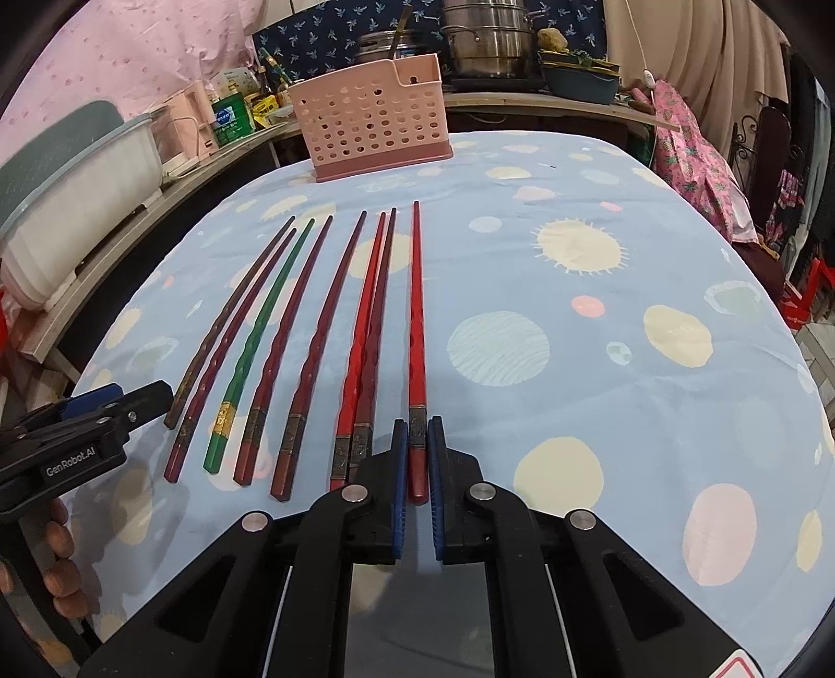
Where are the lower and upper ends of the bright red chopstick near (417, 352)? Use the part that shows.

(418, 504) and (416, 201)

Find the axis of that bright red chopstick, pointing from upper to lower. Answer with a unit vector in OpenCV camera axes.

x=0.01, y=0.74, z=-0.68

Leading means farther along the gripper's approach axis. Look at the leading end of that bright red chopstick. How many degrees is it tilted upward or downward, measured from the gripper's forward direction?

Up by 35°.

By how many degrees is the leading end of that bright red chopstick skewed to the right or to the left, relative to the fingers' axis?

Left by 1°.

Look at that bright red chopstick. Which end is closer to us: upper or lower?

Lower.

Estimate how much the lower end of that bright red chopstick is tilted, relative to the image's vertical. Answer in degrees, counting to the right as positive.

0

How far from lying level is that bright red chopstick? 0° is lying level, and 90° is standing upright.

1°.

